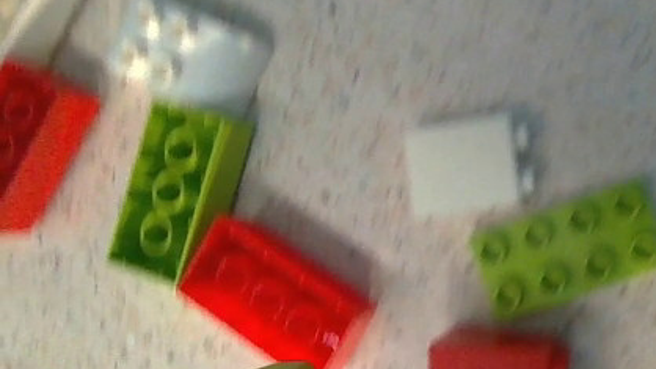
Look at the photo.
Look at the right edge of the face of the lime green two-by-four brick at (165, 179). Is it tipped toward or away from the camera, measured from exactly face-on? Toward.
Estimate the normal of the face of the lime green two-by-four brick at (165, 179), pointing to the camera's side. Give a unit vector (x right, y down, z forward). x=-0.40, y=-0.04, z=-0.91
